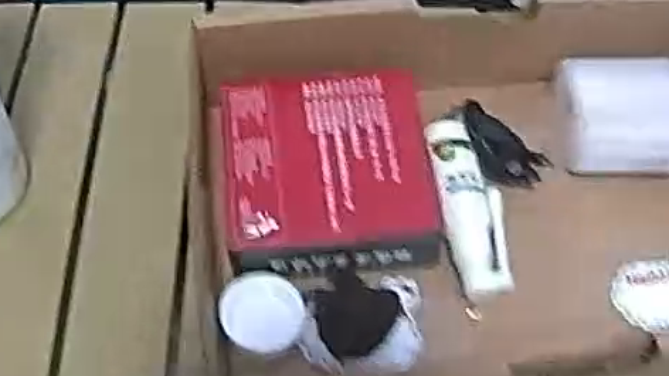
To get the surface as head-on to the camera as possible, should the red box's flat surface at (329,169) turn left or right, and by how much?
turn it 2 deg left
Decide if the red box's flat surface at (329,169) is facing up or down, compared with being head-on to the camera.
up
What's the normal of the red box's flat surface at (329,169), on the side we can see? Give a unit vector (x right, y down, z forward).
[0.04, -0.55, -0.84]
